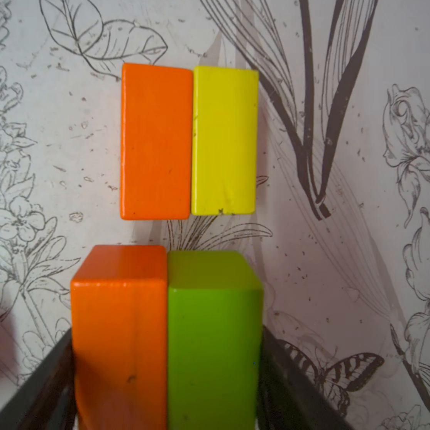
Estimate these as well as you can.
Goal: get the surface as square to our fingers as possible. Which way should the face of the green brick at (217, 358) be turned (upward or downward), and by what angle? turn it 18° down
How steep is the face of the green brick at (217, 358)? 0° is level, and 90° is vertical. 12°
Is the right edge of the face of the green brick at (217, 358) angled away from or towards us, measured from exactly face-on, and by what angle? 11° away
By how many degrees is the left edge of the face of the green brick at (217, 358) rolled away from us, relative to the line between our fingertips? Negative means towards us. 0
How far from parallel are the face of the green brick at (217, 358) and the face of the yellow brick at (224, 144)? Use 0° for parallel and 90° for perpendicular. 11°
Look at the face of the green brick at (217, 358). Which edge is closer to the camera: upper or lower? upper
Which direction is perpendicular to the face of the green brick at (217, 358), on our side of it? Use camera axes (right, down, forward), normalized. [0.17, 0.22, -0.96]
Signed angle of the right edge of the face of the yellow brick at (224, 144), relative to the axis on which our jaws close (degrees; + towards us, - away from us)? -10
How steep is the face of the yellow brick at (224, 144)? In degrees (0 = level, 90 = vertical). 1°
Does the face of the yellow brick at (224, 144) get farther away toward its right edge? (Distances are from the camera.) yes
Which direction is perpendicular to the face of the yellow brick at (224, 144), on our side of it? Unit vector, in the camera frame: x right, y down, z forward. [0.34, 0.13, -0.93]
